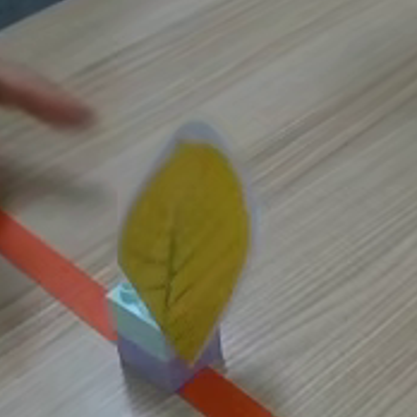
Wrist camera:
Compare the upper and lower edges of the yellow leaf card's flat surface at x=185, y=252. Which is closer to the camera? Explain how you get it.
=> Normal (right, down, forward): x=0.68, y=0.43, z=-0.59
Result: upper
